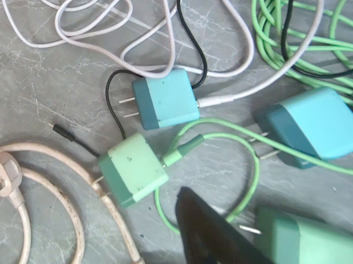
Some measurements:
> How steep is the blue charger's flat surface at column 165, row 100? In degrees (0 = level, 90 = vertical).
5 degrees
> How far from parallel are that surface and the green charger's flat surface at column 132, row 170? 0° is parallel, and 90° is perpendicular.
9 degrees
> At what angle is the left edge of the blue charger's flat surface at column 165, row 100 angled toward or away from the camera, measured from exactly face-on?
4 degrees toward the camera
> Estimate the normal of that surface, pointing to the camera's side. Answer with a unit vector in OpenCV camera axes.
(0.10, 0.12, -0.99)
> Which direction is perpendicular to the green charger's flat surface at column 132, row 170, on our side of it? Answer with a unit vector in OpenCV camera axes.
(0.11, -0.04, -0.99)
